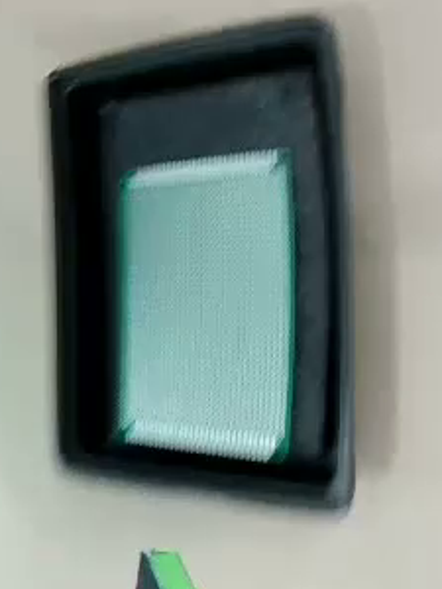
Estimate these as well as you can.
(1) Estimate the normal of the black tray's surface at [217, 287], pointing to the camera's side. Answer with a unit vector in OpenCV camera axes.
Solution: (-0.41, -0.03, -0.91)
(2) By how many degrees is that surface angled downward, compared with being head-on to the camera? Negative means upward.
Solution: -2
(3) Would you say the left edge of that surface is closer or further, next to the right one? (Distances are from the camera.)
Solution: further
